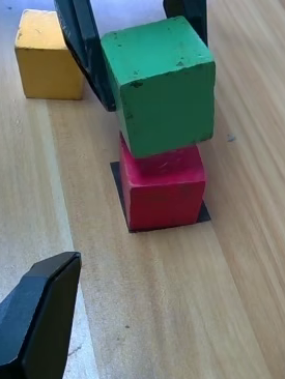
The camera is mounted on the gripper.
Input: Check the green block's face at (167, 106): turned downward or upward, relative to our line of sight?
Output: down
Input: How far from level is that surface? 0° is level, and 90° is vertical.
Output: 81 deg
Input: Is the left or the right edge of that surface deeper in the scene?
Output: right
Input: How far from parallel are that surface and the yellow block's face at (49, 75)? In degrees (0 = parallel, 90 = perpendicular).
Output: 17 deg
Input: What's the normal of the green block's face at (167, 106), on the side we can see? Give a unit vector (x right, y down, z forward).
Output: x=0.24, y=0.67, z=-0.71
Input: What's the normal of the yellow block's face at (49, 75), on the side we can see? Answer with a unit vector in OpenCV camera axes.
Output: x=-0.01, y=0.78, z=-0.62
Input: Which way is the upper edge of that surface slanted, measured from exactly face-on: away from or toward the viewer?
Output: toward
